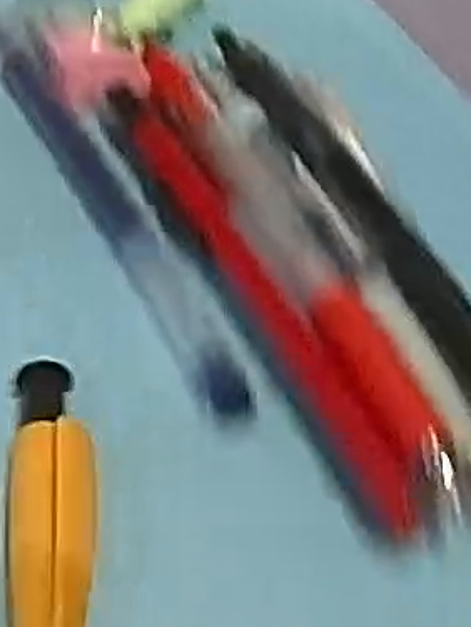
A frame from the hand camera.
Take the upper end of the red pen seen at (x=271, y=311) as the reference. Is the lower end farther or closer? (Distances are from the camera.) closer
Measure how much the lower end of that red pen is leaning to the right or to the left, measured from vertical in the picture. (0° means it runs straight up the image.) right by 33 degrees
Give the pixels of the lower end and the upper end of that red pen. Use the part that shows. (x=409, y=538) and (x=118, y=94)
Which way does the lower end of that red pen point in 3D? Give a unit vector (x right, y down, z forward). [0.44, 0.72, -0.53]
